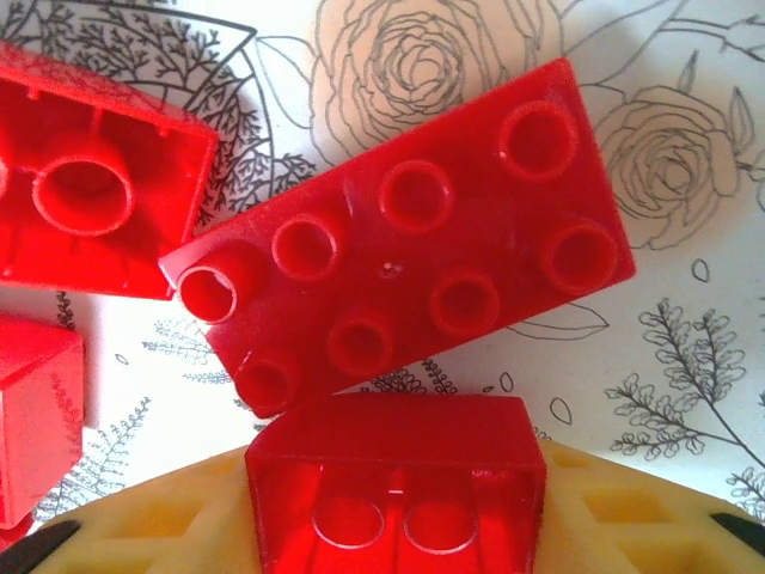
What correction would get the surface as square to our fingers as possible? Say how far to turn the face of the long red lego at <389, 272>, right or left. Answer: Turn it 5° right.
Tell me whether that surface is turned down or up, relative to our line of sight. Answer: Down.
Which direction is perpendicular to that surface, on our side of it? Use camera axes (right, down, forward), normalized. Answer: x=-0.09, y=0.34, z=-0.93
